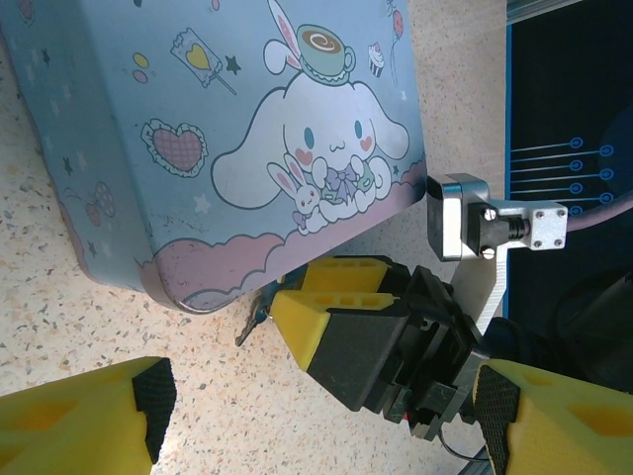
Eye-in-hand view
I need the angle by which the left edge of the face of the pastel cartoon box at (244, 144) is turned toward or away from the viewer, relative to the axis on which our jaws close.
toward by 48°

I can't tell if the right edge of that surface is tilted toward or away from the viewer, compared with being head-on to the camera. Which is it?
away

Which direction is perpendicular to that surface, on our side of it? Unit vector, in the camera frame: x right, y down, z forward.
x=0.73, y=0.01, z=-0.68

